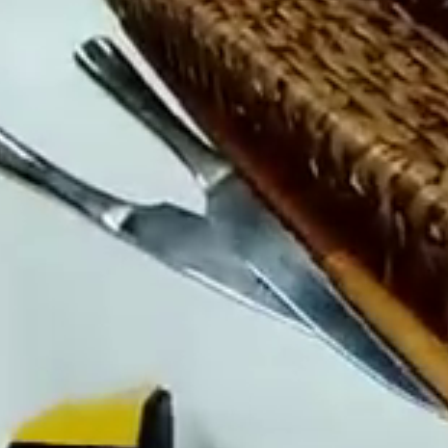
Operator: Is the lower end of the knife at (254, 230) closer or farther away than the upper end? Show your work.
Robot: Ends: lower (425, 414); upper (93, 35)
Axis, upper to lower (right, down, forward): x=0.50, y=0.60, z=-0.62
Result: Closer
